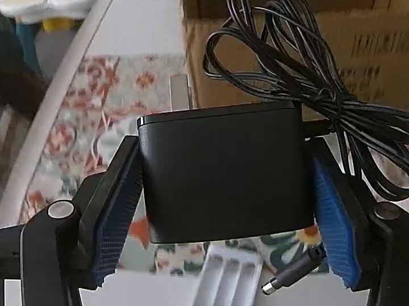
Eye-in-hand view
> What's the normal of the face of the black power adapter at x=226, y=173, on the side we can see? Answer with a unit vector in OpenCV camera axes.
x=-0.14, y=-0.07, z=-0.99
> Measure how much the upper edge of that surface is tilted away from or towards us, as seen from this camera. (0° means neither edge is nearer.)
0°.
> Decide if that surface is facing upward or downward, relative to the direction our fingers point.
Upward.
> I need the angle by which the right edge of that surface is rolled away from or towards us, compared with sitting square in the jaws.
6° towards us.
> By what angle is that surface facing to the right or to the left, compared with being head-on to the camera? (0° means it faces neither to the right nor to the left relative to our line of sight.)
4° to the left.
